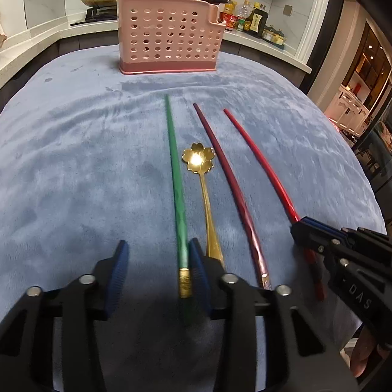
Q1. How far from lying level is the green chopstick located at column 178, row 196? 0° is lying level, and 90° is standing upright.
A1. 1 degree.

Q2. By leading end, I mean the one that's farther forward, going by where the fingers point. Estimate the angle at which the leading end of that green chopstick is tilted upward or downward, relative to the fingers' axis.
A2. Upward by 45 degrees.

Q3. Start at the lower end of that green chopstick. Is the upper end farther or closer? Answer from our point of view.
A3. Farther.

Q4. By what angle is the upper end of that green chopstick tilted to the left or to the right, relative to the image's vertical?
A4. To the left by 5 degrees.

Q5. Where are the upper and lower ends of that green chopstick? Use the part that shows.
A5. column 166, row 94 and column 186, row 298

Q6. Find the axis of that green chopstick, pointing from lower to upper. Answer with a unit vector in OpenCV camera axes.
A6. (-0.13, -0.87, 0.48)

